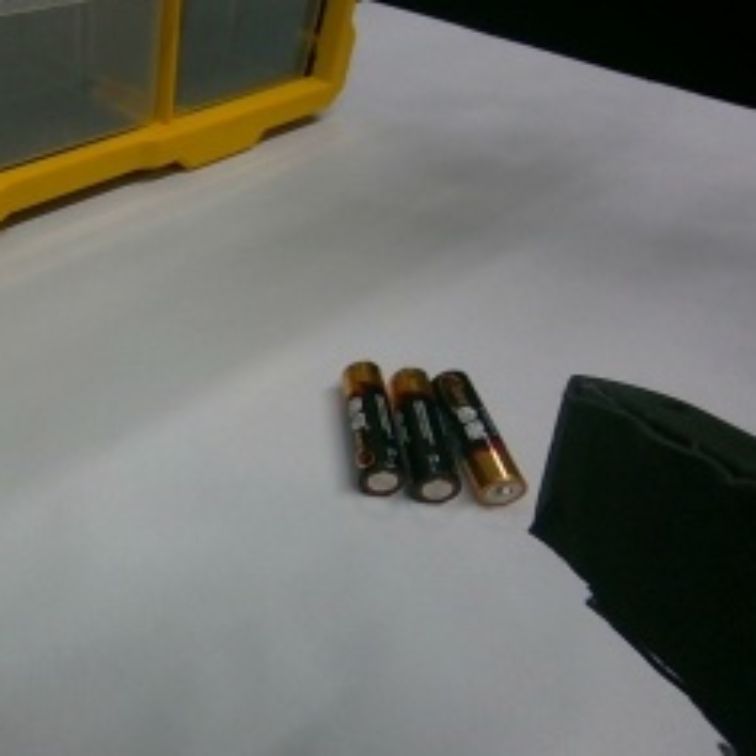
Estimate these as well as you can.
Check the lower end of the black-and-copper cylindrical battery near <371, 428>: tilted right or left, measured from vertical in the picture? Right
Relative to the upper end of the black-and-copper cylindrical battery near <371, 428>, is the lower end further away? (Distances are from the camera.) No
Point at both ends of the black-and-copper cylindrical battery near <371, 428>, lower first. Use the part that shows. <385, 495> and <359, 362>
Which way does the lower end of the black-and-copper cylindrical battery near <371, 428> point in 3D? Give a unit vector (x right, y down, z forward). [0.15, 0.72, -0.68]
